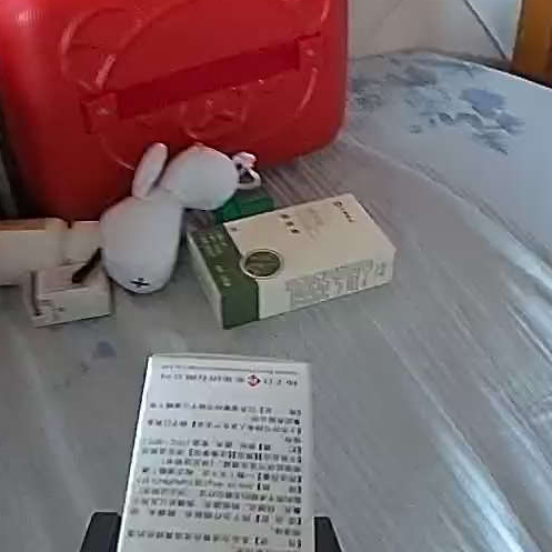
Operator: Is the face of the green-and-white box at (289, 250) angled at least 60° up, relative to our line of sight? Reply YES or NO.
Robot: NO
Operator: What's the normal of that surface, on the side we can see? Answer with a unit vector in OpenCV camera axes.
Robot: [0.02, -0.71, -0.70]
